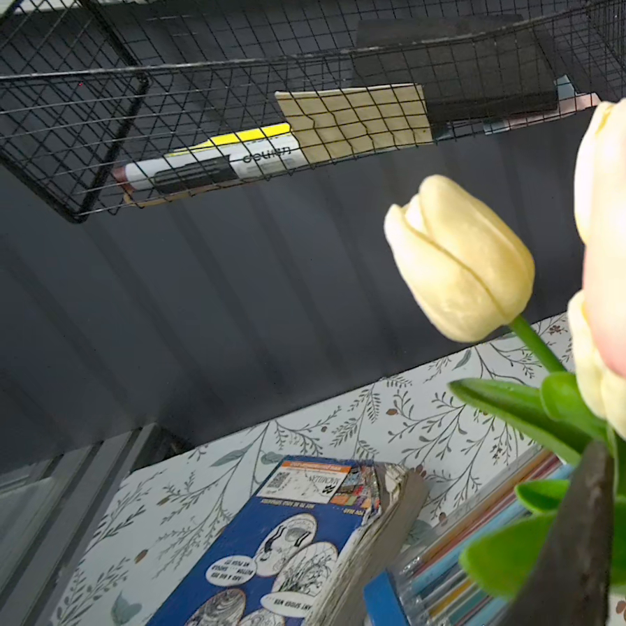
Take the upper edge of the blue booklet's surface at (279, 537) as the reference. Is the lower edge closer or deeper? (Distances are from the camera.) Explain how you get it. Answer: Normal (right, down, forward): [-0.42, -0.77, -0.47]
Result: closer
